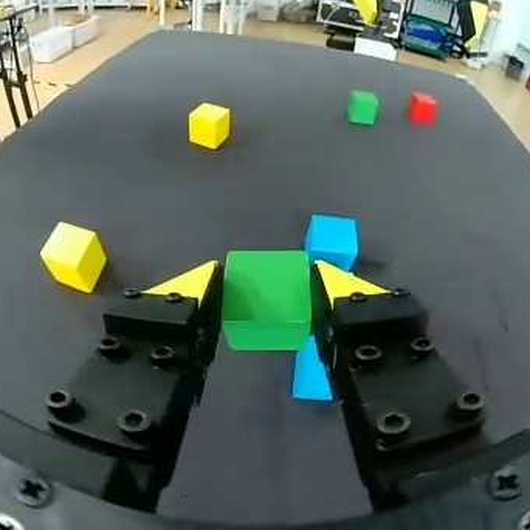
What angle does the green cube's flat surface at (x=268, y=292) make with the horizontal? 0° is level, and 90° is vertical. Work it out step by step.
Normal (right, down, forward): x=-0.04, y=-0.53, z=-0.85
Up: x=0.08, y=-0.56, z=-0.82
Result: 7 degrees

